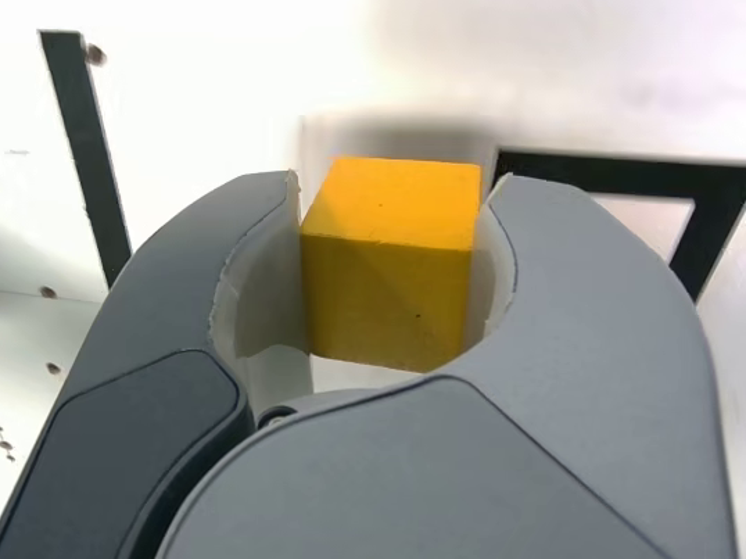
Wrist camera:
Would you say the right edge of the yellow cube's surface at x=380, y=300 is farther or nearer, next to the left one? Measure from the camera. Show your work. Normal (right, down, forward): (-0.15, 0.50, -0.86)
Result: nearer
